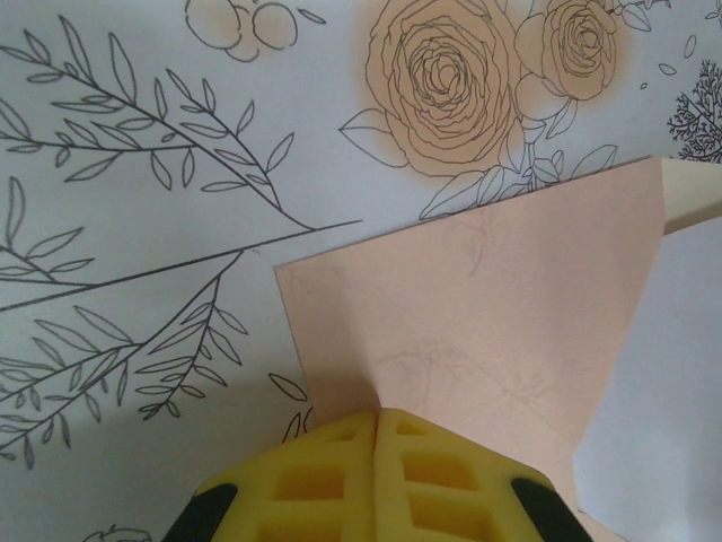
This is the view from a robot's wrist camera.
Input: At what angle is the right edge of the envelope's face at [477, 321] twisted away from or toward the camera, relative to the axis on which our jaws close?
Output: away by 24°
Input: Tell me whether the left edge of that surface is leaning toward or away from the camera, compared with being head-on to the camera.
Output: toward
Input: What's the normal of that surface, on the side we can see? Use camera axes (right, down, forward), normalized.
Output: (0.39, 0.07, -0.92)
